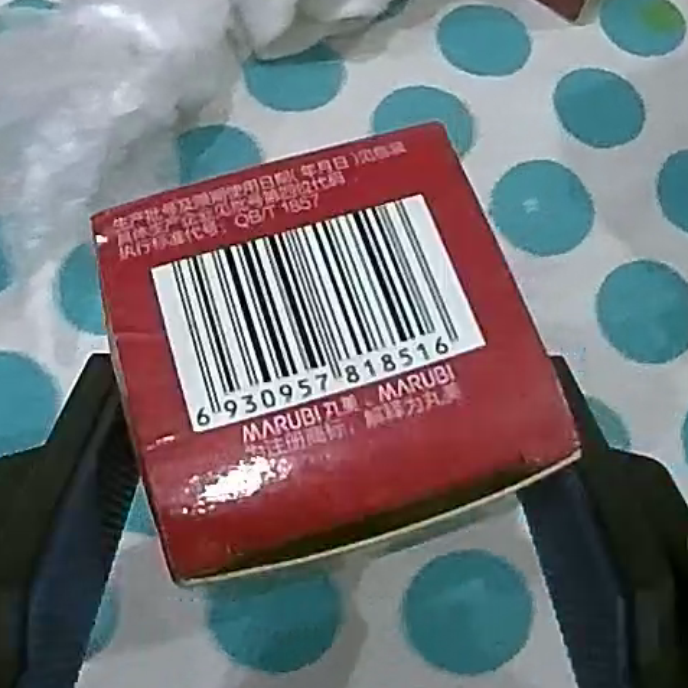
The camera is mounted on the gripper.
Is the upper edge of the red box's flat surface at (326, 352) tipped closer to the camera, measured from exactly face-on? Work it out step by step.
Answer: Normal (right, down, forward): [0.04, -0.31, -0.95]
Result: No
